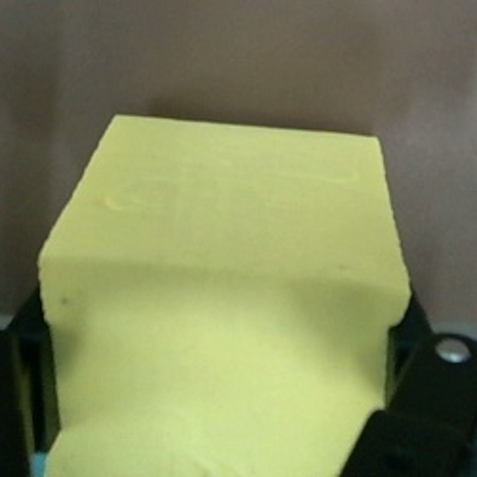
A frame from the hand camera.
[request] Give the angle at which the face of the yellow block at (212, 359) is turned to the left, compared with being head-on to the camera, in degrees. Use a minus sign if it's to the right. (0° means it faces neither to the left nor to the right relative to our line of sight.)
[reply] 6
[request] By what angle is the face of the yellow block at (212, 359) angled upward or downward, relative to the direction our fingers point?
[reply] 9° down
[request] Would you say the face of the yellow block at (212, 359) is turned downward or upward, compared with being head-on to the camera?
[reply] down
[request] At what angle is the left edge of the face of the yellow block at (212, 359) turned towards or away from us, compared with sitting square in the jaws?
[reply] 1° away
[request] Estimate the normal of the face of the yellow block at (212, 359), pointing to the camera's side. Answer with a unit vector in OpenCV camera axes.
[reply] x=-0.06, y=0.51, z=-0.86
